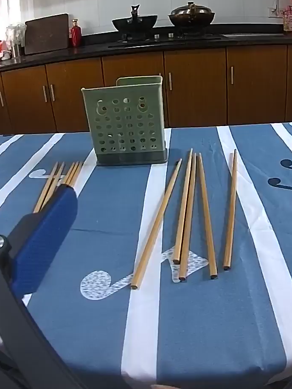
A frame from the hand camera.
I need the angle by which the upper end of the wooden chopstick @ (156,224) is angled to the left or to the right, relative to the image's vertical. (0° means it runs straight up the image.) 20° right
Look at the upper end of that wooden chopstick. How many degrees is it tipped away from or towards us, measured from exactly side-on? 47° away
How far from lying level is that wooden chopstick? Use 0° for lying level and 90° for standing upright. 1°
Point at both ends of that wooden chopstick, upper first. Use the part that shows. (180,158) and (133,289)
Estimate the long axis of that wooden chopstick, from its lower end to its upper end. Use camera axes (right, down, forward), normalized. (0.28, -0.60, 0.75)
